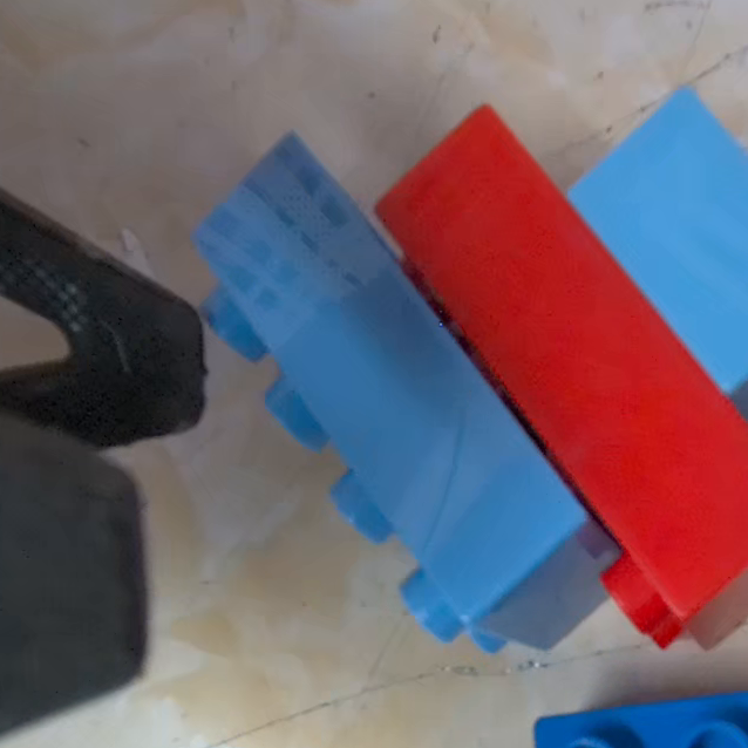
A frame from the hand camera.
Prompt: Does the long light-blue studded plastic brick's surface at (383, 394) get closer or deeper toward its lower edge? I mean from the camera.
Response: closer

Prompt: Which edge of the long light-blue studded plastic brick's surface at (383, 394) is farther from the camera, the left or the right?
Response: the left edge

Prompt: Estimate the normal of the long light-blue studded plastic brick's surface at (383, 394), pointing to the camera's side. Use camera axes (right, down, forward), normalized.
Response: (-0.44, -0.39, -0.81)

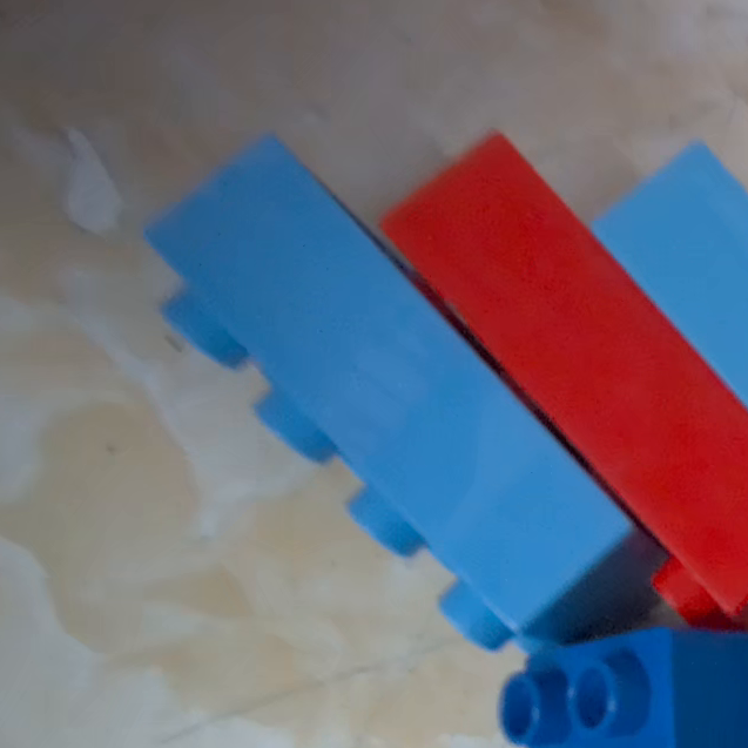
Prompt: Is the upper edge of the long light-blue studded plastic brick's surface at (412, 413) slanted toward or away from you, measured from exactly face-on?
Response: away from me

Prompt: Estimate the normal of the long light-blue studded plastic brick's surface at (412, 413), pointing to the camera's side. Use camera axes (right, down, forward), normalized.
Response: (-0.46, -0.35, -0.81)

